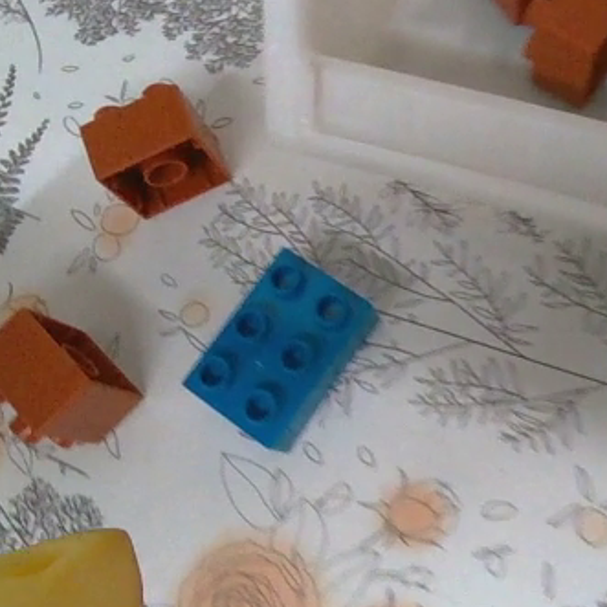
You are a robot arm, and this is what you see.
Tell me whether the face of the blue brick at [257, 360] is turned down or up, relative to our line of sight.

up

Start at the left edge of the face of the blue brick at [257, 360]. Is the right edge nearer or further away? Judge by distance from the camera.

nearer

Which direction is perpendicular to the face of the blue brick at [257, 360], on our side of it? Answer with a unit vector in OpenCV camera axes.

x=-0.21, y=-0.25, z=-0.94

